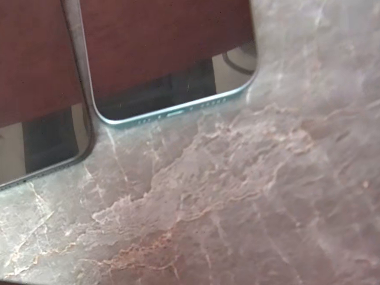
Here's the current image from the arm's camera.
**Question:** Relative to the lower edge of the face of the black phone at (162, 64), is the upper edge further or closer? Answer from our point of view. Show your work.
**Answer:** Normal (right, down, forward): [0.08, -0.29, -0.95]
Result: Further

